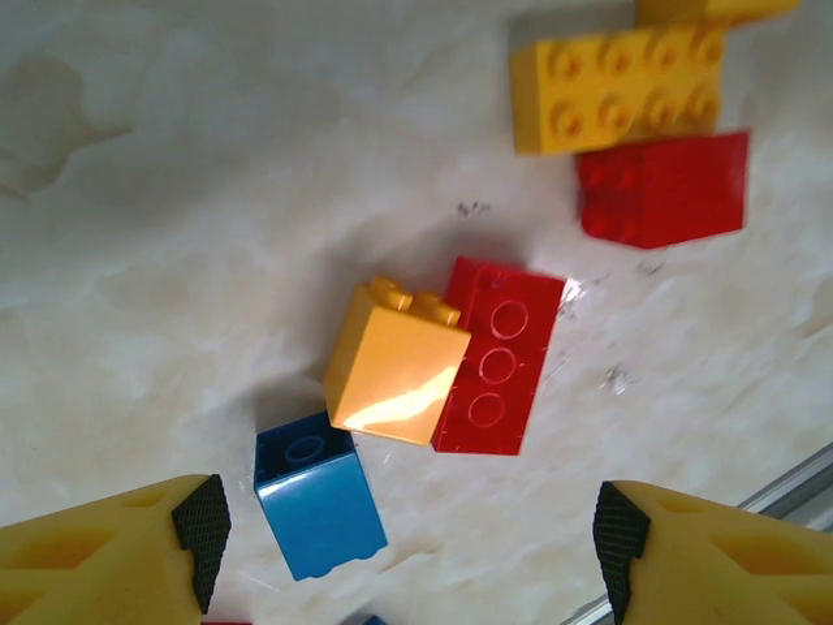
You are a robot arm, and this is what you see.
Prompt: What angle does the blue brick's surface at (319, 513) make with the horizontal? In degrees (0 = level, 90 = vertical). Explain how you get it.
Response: Normal (right, down, forward): (0.26, 0.28, -0.93)
Up: (0.26, 0.27, -0.93)
Result: 0°

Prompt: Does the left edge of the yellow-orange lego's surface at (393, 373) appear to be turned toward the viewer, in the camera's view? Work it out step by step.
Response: Normal (right, down, forward): (0.24, 0.26, -0.93)
Result: yes

